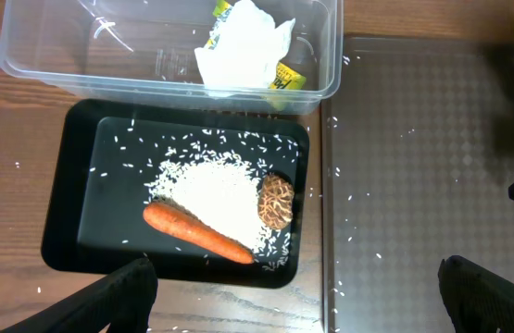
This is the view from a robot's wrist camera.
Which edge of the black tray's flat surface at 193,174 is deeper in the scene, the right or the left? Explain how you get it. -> Normal (right, down, forward): (-0.08, -0.12, -0.99)
Result: Left.
